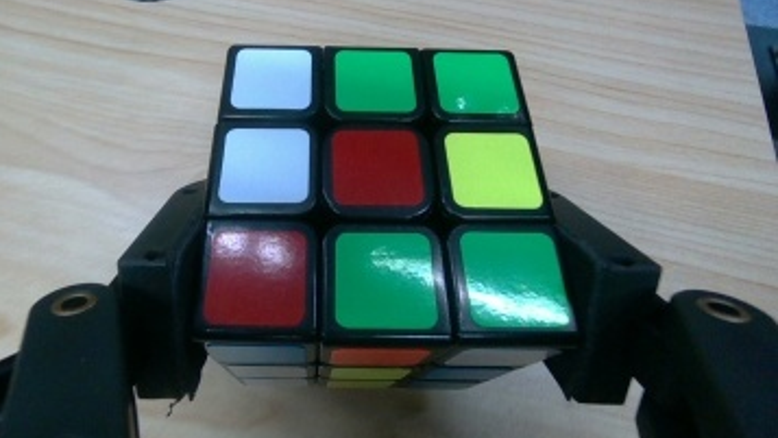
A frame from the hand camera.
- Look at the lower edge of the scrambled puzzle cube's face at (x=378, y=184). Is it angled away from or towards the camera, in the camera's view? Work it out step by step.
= Normal (right, down, forward): [0.13, -0.42, -0.90]
Result: Towards
